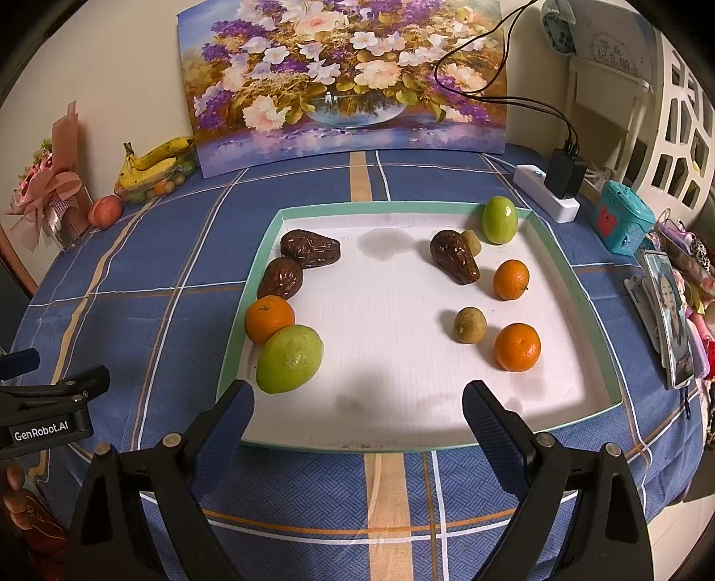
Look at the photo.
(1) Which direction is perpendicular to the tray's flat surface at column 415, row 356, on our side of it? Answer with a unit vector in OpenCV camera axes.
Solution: (-0.07, -0.63, -0.77)
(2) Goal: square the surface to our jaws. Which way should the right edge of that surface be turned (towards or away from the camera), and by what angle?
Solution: turn it 4 degrees away from the camera
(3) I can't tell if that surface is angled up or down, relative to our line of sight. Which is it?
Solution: up
